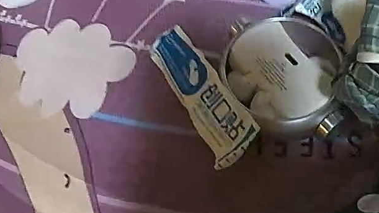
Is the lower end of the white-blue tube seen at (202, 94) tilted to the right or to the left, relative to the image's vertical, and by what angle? 33° right
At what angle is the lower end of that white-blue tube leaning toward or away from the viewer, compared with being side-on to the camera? 35° toward
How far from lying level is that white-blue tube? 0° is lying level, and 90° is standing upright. 3°
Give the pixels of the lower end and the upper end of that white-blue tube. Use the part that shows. (245, 154) and (165, 31)
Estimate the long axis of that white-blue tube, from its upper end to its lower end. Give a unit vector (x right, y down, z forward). (0.46, 0.69, -0.56)
